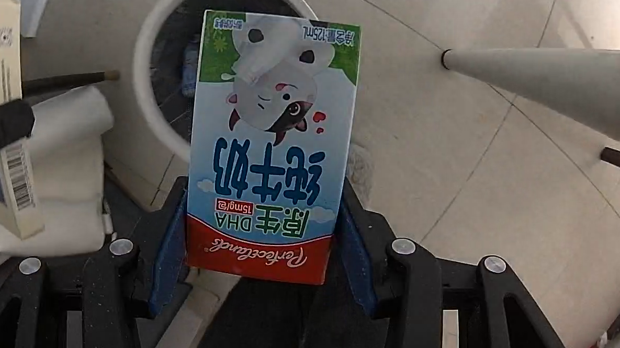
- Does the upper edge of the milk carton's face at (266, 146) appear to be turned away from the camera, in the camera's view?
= No
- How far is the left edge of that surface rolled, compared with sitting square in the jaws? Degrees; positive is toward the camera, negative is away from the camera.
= -5
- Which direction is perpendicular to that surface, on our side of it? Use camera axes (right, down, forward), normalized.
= x=0.06, y=0.23, z=-0.97
